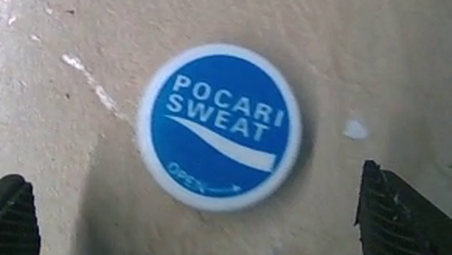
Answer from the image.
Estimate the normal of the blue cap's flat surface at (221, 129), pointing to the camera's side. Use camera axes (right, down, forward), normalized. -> (0.09, -0.03, -1.00)
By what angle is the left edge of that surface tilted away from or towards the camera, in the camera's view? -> 5° towards the camera
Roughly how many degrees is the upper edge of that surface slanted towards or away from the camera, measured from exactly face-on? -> 1° away from the camera
